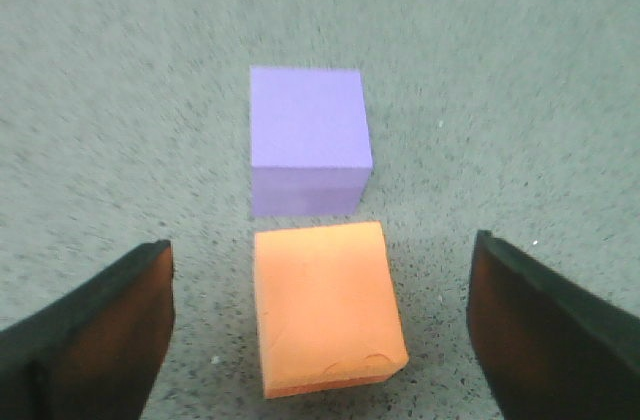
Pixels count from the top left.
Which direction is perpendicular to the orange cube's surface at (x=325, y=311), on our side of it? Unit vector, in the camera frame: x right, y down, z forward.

(0.12, -0.39, -0.91)

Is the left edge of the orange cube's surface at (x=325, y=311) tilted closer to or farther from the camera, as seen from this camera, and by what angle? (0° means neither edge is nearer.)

7 degrees closer

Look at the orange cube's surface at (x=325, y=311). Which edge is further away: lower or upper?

upper

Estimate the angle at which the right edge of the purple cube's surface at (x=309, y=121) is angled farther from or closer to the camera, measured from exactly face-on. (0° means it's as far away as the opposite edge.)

6 degrees farther

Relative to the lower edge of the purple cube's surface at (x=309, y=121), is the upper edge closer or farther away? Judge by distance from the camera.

farther away

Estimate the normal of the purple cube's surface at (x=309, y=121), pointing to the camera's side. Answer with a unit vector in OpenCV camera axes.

(0.11, -0.39, -0.92)

